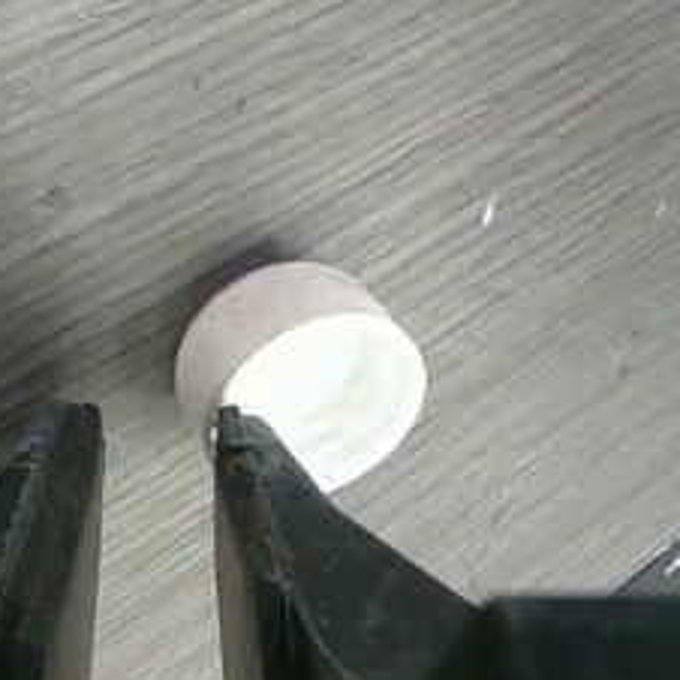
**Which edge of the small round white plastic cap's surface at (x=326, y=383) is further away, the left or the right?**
Right.

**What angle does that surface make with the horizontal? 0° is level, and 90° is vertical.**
11°.

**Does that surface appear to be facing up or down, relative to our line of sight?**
Down.

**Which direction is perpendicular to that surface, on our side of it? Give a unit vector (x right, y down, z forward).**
x=0.50, y=0.50, z=-0.71

